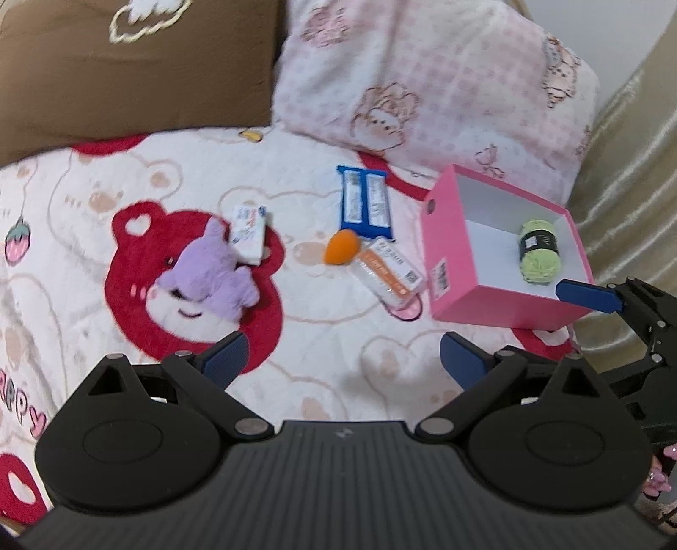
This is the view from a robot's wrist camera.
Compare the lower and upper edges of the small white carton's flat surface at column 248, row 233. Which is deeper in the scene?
the upper edge

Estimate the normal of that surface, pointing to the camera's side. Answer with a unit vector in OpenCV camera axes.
x=0.31, y=-0.38, z=-0.87

